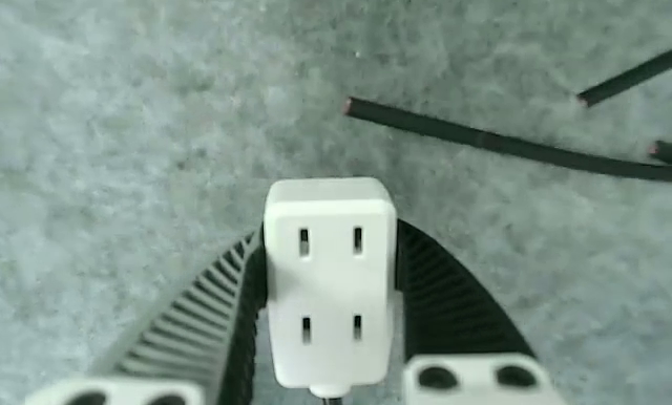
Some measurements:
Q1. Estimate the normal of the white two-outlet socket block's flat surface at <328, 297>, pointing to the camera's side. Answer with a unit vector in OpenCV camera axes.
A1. [0.02, 0.35, -0.94]

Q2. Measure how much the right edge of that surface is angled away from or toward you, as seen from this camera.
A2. 0°

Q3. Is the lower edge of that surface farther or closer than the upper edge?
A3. farther

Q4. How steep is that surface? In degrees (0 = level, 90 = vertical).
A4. 11°

